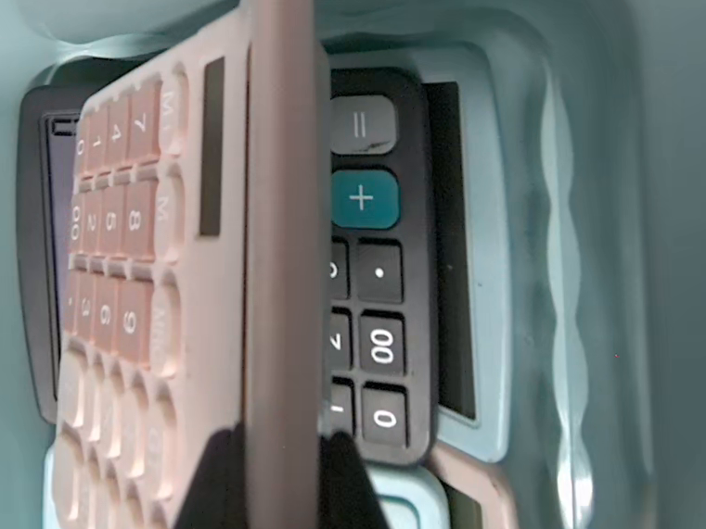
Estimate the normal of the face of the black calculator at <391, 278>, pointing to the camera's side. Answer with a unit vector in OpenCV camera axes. x=-0.32, y=0.28, z=-0.91
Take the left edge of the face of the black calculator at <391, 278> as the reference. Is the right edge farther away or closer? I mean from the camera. Closer.
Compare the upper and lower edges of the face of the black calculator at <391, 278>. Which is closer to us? The upper edge.
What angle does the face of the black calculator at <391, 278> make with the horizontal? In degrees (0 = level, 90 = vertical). 4°.
